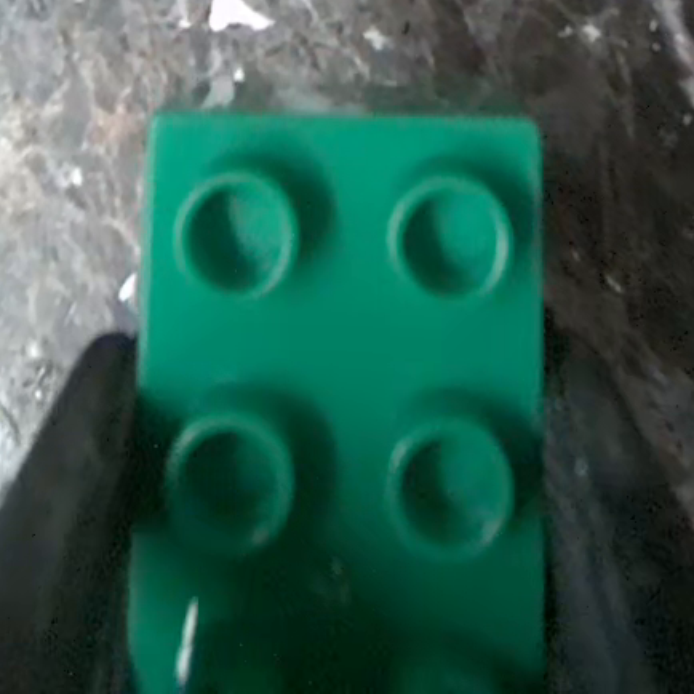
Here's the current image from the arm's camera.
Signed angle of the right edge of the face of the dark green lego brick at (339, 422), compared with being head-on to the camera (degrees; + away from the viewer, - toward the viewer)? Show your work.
Normal (right, down, forward): (-0.03, 0.21, -0.98)
Result: -2

